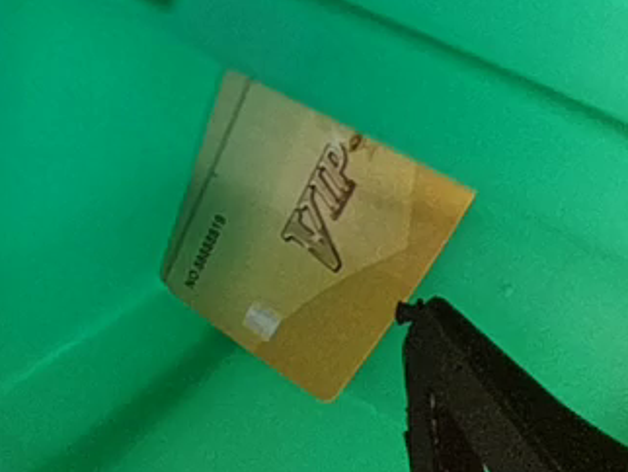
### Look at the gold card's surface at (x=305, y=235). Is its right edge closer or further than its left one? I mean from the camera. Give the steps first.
Normal (right, down, forward): x=-0.38, y=0.38, z=-0.84
Result: Closer

